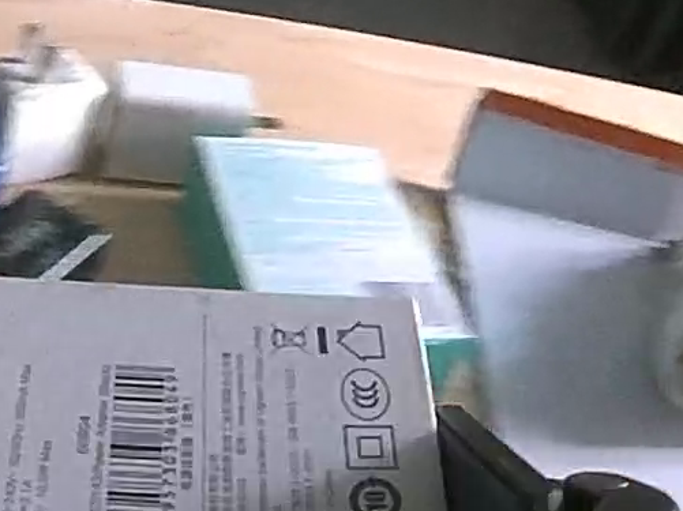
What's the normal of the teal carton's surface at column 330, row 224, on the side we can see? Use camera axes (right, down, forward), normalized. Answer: x=0.30, y=-0.72, z=-0.62
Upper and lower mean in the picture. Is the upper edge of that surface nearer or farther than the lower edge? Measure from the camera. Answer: farther
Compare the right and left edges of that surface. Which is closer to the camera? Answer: the left edge
